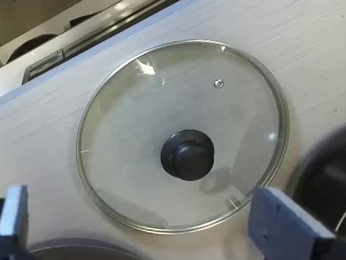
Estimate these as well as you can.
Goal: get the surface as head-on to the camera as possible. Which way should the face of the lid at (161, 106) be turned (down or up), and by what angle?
Turn it 18 deg up
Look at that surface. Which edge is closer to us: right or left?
The left edge
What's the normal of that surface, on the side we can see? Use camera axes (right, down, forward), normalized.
(0.23, 0.36, -0.90)
